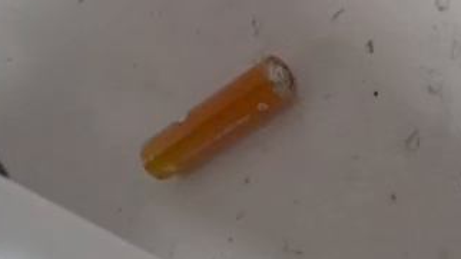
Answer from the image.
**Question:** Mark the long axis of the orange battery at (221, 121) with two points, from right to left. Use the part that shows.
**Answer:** (293, 71) and (146, 172)

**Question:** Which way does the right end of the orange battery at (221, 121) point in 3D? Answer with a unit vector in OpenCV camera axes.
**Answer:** (0.69, -0.45, -0.57)

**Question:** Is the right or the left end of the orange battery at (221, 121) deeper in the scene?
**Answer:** left

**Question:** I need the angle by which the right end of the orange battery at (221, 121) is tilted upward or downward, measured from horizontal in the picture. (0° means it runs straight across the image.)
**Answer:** 34 degrees up

